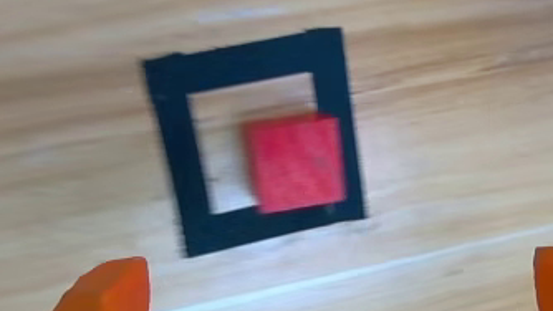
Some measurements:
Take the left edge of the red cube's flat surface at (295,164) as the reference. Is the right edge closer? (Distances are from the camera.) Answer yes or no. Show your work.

Normal (right, down, forward): x=0.18, y=0.22, z=-0.96
Result: No

